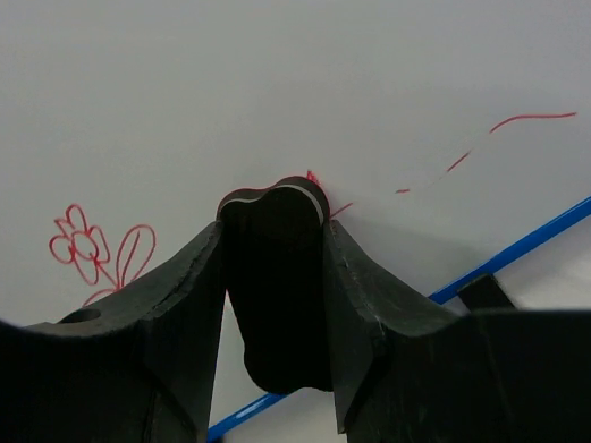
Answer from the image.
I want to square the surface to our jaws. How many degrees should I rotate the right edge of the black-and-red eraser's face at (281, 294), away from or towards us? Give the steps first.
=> Normal (right, down, forward): x=-0.15, y=0.26, z=-0.95
Line between the fingertips: x=1.00, y=-0.01, z=0.00
Result: turn it away from us by 9 degrees
